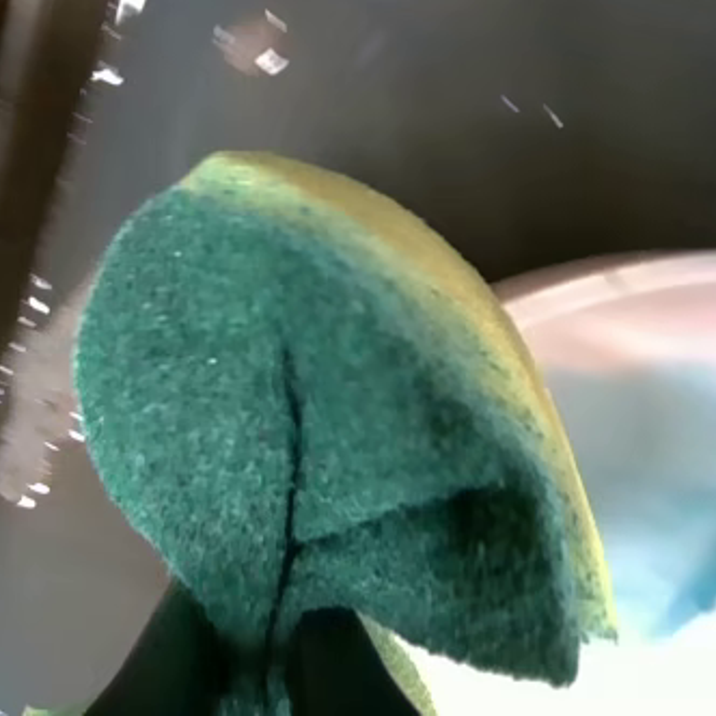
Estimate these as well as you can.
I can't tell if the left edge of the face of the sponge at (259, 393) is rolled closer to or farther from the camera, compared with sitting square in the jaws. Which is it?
farther from the camera

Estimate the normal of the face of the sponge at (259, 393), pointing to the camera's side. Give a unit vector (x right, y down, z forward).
x=-0.04, y=-0.02, z=-1.00

